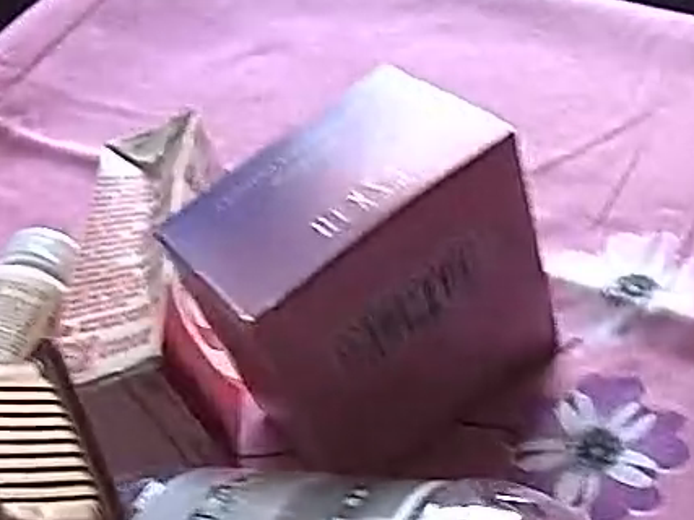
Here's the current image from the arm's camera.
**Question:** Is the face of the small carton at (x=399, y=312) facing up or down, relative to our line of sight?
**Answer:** down

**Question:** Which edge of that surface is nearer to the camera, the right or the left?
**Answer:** the left edge

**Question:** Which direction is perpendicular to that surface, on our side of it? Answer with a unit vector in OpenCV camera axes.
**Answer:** [0.54, 0.41, -0.74]

